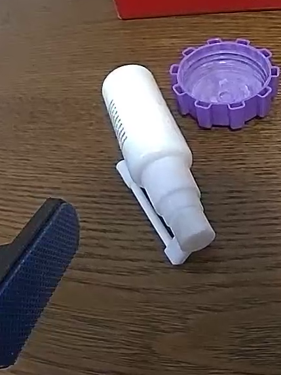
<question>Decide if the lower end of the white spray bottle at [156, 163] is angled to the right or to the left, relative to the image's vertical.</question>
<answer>to the right</answer>
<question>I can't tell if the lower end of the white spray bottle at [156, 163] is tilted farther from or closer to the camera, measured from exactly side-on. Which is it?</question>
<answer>closer to the camera</answer>
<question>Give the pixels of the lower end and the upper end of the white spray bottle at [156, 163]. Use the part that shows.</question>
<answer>[196, 259] and [121, 65]</answer>
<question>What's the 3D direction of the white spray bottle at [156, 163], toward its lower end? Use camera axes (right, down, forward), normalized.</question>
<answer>(0.30, 0.85, -0.44)</answer>
